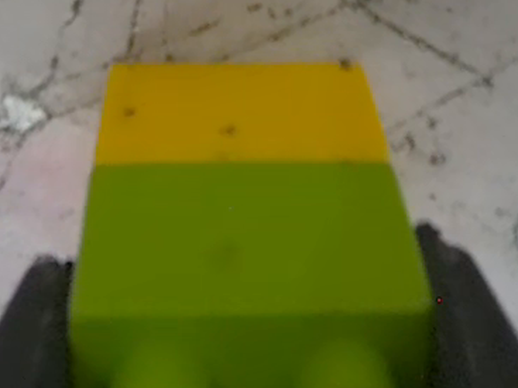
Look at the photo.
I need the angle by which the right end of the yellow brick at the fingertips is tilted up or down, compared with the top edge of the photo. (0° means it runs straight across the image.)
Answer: 0°.
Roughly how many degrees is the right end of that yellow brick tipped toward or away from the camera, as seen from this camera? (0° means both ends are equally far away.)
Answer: 4° away from the camera.
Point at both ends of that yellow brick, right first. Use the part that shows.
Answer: (385, 114) and (96, 115)
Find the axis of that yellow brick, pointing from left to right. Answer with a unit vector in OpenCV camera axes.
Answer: x=1.00, y=-0.01, z=0.08
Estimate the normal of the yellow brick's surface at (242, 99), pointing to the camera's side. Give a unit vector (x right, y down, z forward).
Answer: x=0.05, y=-0.71, z=-0.71
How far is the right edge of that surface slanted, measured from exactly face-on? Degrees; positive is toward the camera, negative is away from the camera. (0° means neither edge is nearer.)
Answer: -4
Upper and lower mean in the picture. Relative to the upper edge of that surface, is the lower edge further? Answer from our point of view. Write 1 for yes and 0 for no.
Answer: 0
